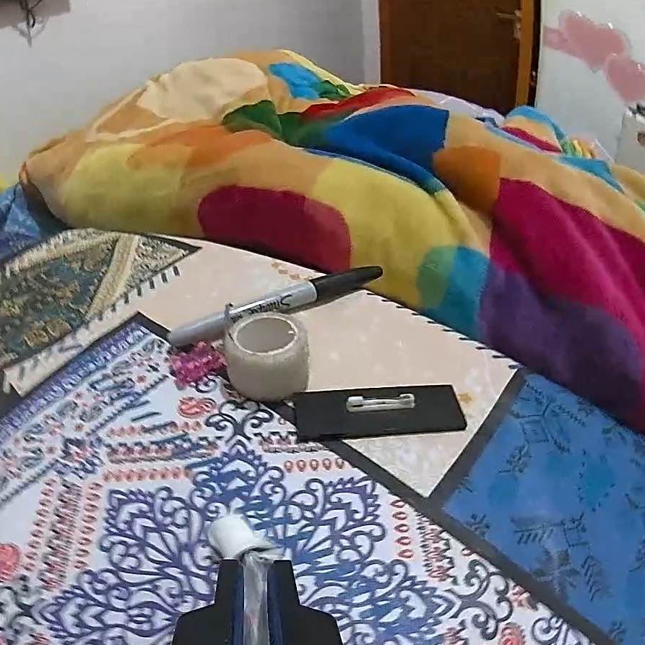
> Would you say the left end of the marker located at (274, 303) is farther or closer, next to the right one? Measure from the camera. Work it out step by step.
Ends: left (168, 341); right (383, 272)
Axis, right to left (right, down, forward): [-0.86, 0.29, -0.42]
Result: Closer
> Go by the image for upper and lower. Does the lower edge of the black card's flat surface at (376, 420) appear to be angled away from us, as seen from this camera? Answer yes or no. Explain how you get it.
Normal (right, down, forward): [0.03, -0.74, -0.67]
Result: No
